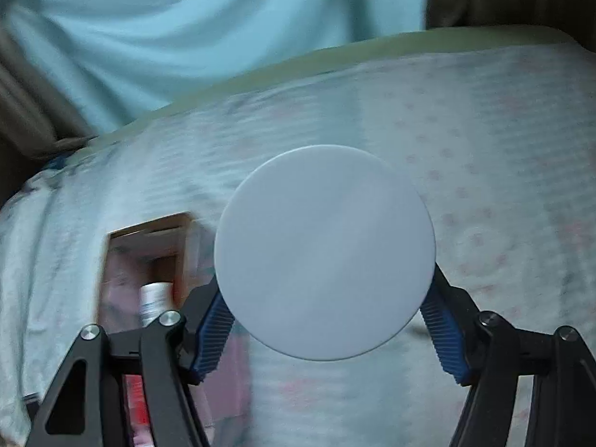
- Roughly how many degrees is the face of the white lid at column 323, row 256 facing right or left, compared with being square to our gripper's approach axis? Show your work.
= Normal (right, down, forward): [-0.17, -0.23, -0.96]
Fingers: [0.09, -0.38, 0.92]
Result: 6° left
